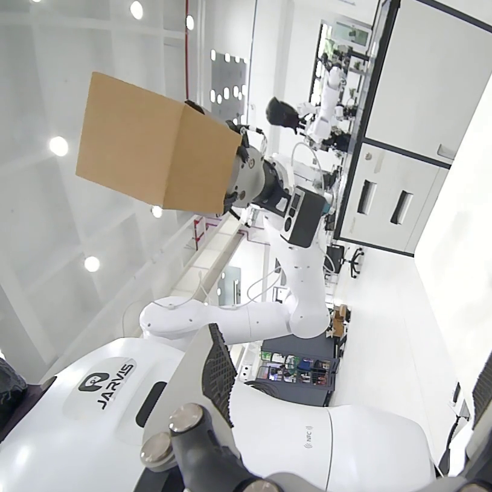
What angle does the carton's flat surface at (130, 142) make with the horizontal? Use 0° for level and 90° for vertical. 78 degrees.
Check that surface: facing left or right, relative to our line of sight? Left.
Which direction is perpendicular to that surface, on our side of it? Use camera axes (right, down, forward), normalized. [-0.40, 0.13, -0.91]
